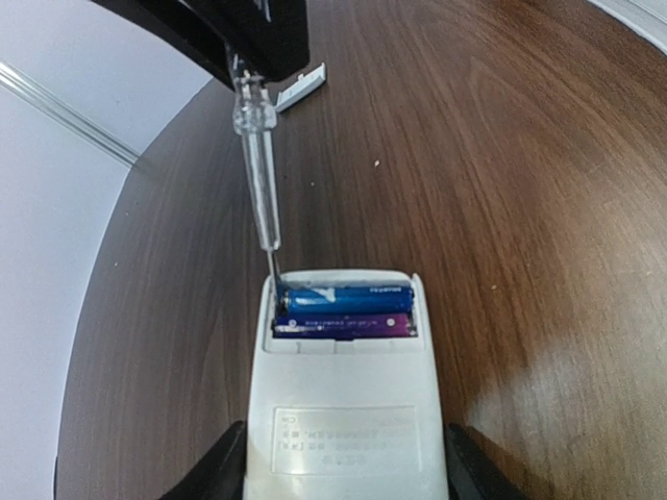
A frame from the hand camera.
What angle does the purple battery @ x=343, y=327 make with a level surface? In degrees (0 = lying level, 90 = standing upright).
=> 36 deg
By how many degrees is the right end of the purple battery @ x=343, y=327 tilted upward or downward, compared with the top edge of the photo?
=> 1 deg up
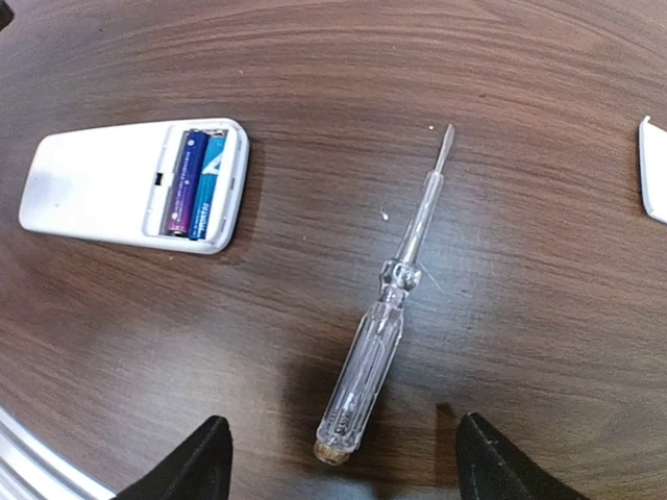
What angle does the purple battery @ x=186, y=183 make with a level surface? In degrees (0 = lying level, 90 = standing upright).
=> 1 deg
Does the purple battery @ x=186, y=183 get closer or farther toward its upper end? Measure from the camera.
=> farther
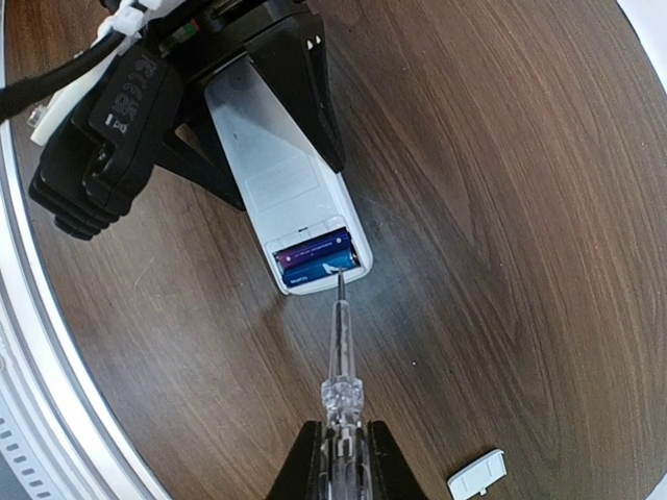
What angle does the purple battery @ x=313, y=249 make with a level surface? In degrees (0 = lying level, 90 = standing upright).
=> 32 deg
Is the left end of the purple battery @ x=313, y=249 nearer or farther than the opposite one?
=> farther
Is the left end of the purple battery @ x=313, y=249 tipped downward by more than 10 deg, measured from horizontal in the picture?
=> yes
